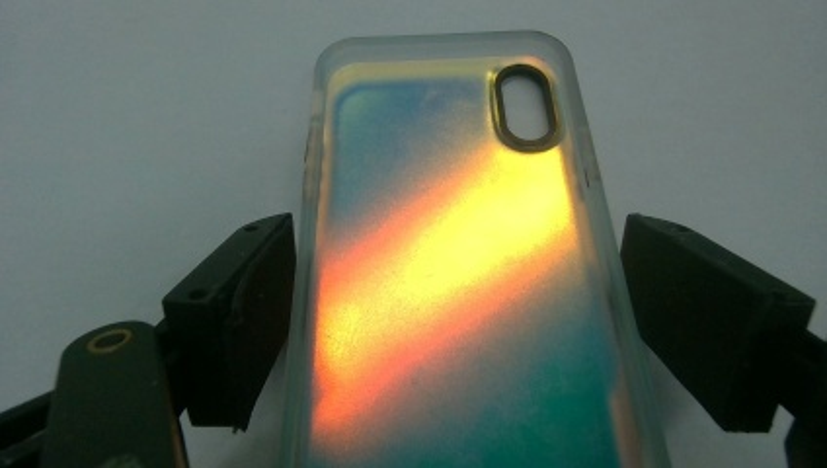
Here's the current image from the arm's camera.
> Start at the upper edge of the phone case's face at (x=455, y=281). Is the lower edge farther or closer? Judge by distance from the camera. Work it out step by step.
Normal (right, down, forward): [-0.04, -0.38, -0.92]
Result: Closer
